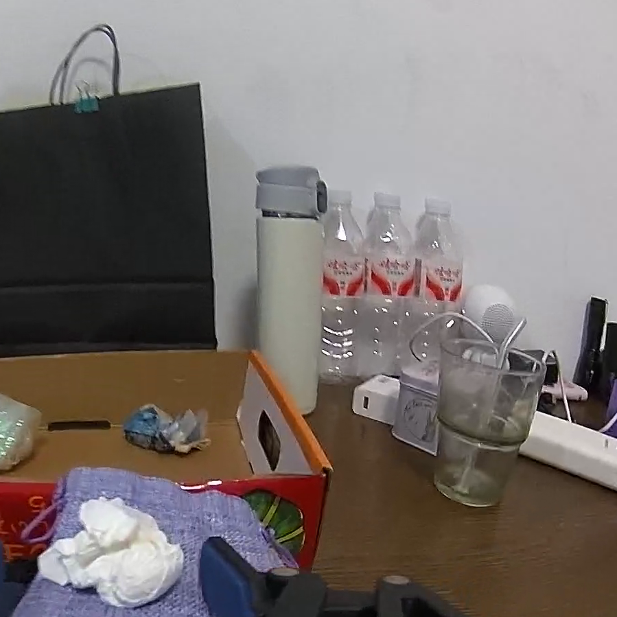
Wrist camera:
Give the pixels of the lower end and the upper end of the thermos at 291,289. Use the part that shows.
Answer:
293,413 and 282,165
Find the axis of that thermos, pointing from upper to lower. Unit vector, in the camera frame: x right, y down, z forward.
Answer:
[0.01, 0.98, 0.18]
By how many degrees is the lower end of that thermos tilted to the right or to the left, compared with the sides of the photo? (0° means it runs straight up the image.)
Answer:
right by 3 deg
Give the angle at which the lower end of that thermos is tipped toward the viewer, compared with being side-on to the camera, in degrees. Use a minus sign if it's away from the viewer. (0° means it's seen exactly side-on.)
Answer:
-9
